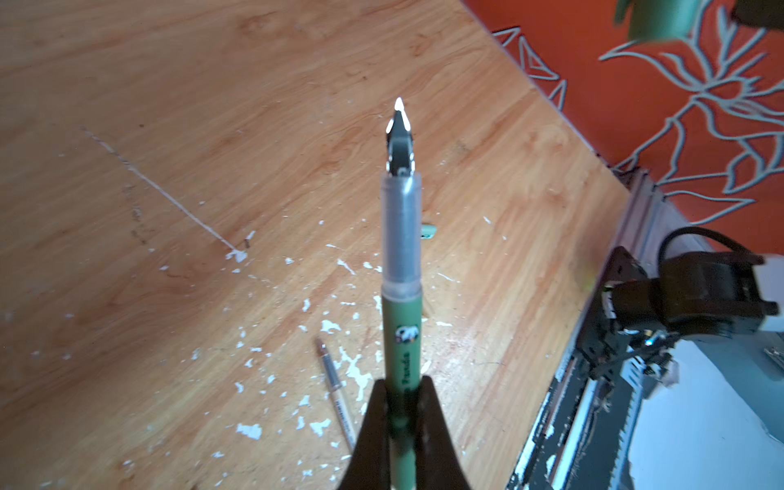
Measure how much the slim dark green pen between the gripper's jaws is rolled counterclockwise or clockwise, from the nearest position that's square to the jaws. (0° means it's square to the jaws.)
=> 1 degree CCW
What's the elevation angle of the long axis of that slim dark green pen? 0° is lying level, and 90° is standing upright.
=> 29 degrees
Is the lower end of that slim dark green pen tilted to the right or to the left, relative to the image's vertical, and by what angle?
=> 0 degrees
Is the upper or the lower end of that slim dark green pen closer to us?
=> upper
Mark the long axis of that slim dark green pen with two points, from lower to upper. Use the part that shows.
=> (404, 489) and (401, 97)
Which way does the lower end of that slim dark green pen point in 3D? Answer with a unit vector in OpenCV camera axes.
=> (0.02, 0.97, 0.25)
